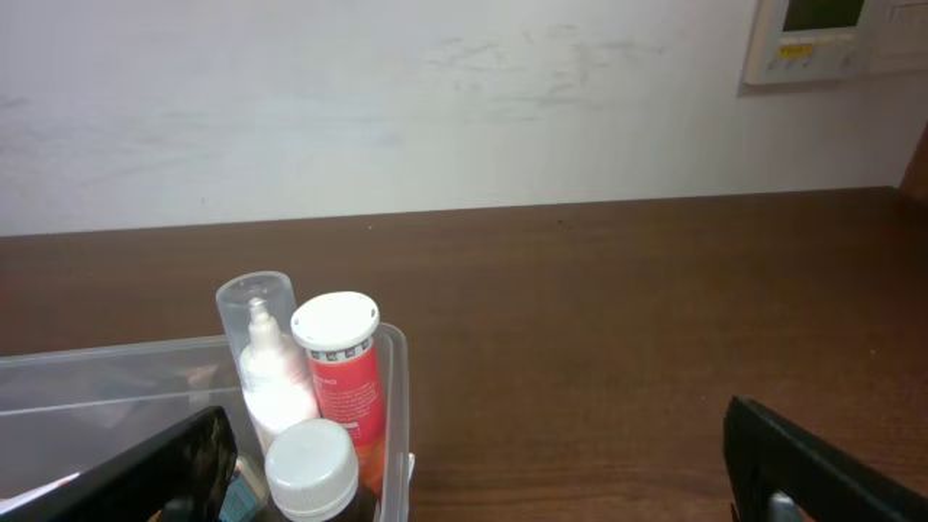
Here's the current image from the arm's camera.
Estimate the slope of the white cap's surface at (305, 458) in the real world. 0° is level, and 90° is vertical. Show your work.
Normal (right, down, forward): x=-0.03, y=-0.86, z=-0.50
Up: x=-0.05, y=-0.87, z=-0.49
Result: 2°

